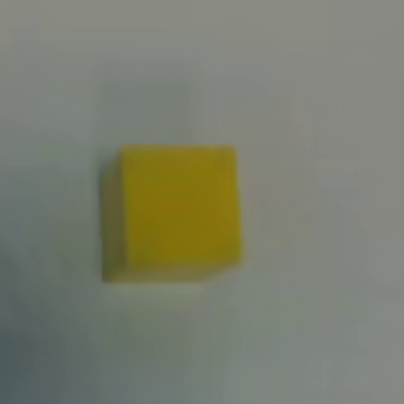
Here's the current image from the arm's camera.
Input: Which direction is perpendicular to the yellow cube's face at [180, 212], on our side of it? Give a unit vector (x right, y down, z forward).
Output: [0.29, -0.27, -0.92]
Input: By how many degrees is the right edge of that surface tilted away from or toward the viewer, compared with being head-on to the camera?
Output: away by 16°
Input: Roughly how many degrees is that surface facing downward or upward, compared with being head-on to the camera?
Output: up by 16°
